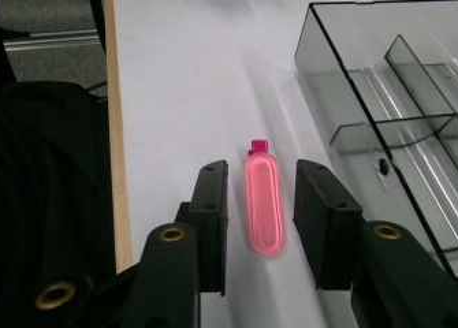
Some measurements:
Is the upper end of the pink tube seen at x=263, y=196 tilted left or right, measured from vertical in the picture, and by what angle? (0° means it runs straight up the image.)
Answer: Left by 6°
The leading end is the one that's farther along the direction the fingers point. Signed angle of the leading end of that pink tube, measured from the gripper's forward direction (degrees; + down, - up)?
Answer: -55
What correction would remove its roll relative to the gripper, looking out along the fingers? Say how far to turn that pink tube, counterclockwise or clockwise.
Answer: Turn it clockwise by 6°
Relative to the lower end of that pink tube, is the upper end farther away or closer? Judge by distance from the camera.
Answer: Farther away
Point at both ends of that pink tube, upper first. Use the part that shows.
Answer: x=257, y=139 and x=270, y=255
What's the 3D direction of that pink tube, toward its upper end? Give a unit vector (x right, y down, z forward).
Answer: (-0.08, -0.95, 0.29)
